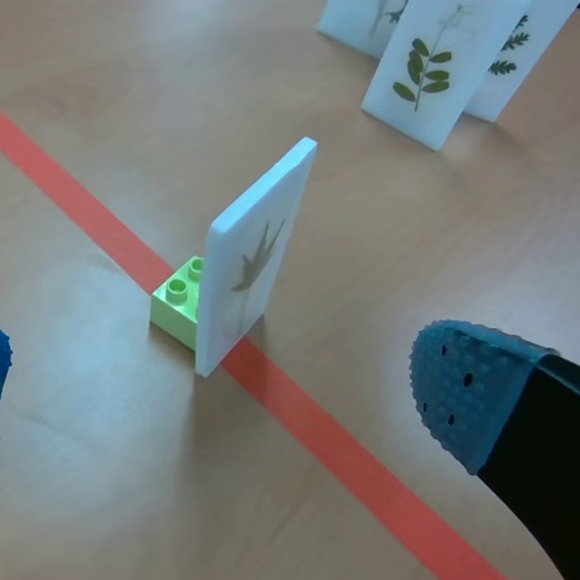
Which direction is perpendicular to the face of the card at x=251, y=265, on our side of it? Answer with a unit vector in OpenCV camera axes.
[0.84, 0.51, -0.19]

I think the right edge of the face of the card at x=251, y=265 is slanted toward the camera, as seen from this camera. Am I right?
No.

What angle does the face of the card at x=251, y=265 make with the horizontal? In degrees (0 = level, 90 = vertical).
85°.

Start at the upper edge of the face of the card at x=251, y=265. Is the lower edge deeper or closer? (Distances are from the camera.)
Deeper.

